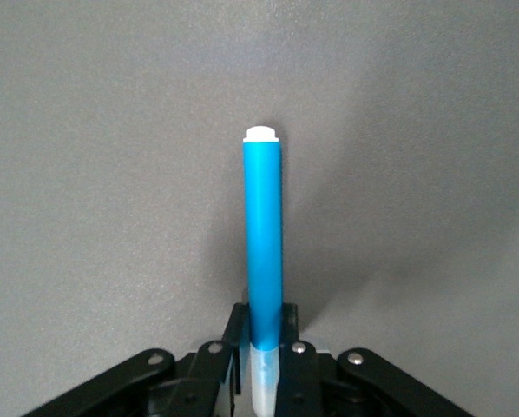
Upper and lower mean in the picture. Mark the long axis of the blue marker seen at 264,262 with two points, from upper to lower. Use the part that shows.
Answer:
261,126 and 266,416
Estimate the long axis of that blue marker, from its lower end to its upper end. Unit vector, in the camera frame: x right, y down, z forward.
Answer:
(-0.02, -0.97, -0.22)
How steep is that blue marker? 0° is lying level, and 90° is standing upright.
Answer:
4°.
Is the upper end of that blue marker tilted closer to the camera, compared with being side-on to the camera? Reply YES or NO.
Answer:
YES
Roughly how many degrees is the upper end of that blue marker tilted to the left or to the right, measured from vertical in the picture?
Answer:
Left by 1°.
